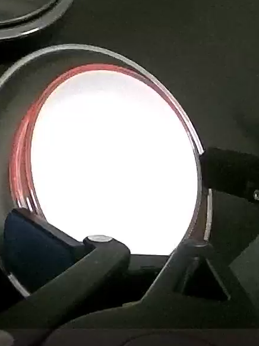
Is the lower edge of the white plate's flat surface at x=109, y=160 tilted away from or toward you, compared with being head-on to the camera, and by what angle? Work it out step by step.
Normal (right, down, forward): [0.49, -0.25, -0.83]
Result: toward by 18°
